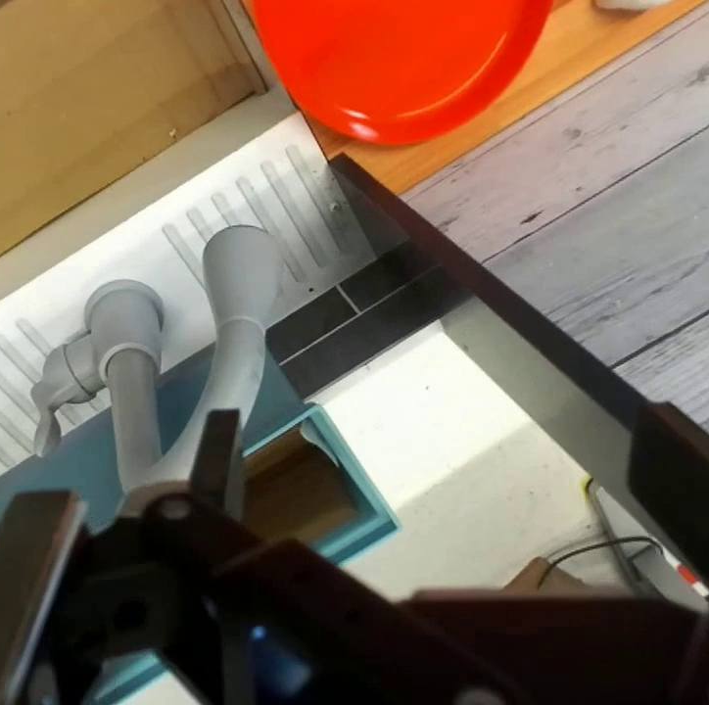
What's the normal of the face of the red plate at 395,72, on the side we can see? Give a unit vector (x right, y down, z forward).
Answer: x=0.29, y=0.47, z=-0.84
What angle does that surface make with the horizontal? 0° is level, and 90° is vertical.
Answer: 3 degrees
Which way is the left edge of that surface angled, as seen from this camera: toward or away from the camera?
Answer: toward
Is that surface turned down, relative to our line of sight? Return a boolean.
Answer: true
